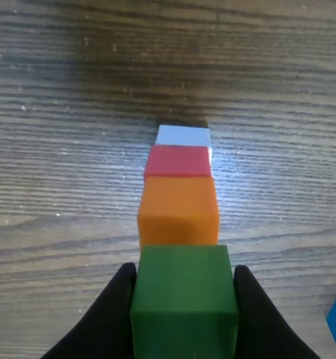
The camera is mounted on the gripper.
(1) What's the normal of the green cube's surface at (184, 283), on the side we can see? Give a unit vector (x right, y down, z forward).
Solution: [-0.03, -0.82, -0.57]
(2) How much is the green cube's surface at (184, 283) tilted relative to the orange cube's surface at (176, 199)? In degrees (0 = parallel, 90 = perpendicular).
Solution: 7°.
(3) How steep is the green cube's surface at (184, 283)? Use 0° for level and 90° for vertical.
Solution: 82°.
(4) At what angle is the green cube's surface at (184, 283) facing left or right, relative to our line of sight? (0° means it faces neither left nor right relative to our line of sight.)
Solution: 0°.
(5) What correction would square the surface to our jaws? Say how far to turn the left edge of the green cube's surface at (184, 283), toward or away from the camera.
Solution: Turn it toward the camera by 1°.
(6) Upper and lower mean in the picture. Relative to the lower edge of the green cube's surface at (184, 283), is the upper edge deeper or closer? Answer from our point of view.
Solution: Deeper.
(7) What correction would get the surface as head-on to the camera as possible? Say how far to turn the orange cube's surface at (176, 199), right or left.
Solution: Turn it left by 2°.
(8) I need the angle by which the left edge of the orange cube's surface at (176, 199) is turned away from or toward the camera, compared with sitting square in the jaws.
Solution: Toward by 1°.
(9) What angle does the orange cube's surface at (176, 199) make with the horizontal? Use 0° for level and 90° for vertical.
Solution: 76°.
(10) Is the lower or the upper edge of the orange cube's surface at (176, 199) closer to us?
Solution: Lower.
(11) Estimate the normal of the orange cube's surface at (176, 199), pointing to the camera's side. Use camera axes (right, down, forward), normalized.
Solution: [0.01, -0.75, -0.66]
